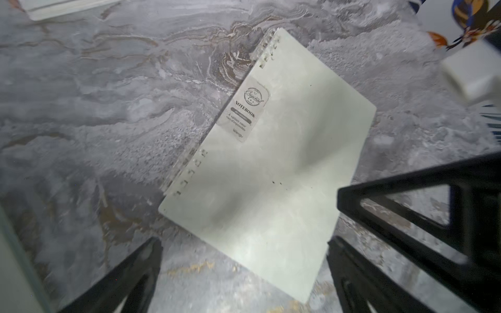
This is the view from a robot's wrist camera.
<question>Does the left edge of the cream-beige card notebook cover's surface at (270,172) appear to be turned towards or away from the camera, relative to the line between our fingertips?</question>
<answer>towards the camera</answer>
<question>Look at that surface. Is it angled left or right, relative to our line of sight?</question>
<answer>right</answer>
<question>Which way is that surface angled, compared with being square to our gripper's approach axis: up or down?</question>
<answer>up</answer>
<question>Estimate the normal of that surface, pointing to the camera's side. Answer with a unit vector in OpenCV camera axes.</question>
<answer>x=0.27, y=-0.16, z=-0.95</answer>
